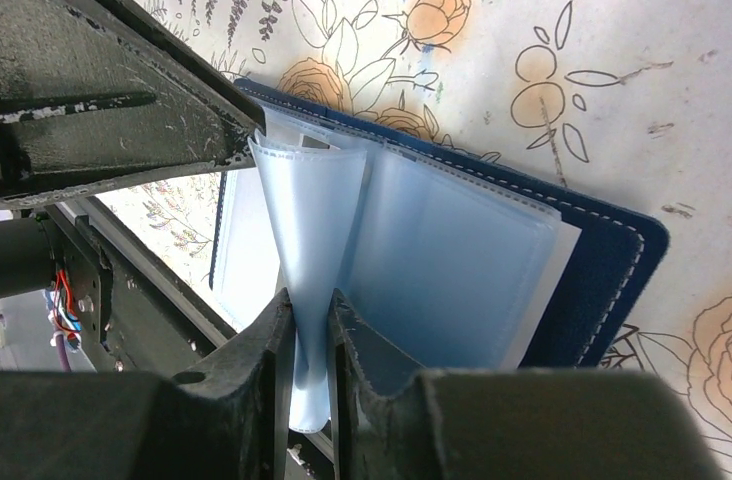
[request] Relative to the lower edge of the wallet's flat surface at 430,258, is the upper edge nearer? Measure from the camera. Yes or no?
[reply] Yes.
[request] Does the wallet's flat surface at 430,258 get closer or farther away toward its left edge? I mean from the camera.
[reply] Farther away.
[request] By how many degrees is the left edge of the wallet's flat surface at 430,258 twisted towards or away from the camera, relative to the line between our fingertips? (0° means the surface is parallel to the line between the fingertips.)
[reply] 46 degrees away from the camera.
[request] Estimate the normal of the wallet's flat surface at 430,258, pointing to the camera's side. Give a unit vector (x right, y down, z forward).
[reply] x=-0.64, y=0.15, z=-0.76
